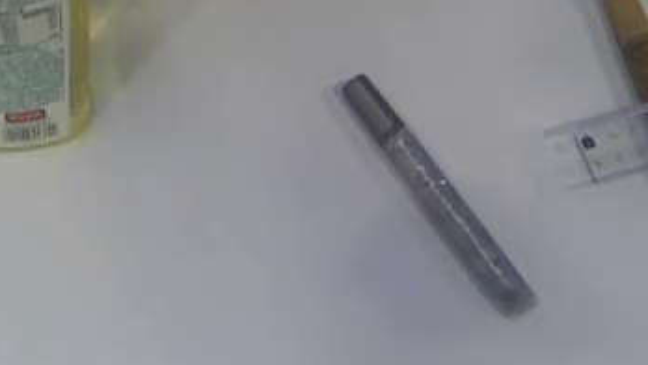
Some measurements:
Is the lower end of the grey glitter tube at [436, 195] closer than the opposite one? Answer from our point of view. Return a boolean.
True
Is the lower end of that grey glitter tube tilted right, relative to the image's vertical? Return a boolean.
True
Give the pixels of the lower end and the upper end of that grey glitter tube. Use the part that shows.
[524, 313] and [351, 79]
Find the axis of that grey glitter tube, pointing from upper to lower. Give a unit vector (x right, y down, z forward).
[0.57, 0.80, -0.21]
